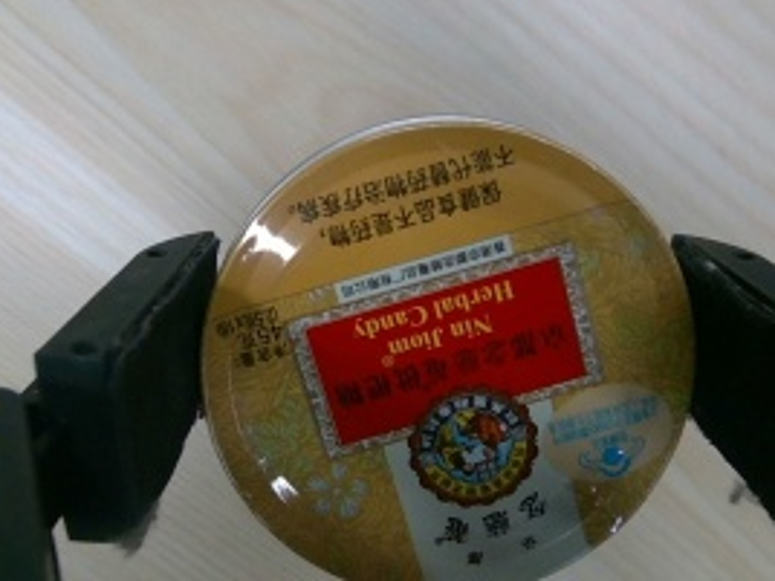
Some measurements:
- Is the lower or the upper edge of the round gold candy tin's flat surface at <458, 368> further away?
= lower
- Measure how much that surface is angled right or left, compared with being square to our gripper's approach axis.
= 2 deg right
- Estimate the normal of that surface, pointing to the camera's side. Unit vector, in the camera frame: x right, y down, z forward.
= (0.05, 0.21, -0.98)
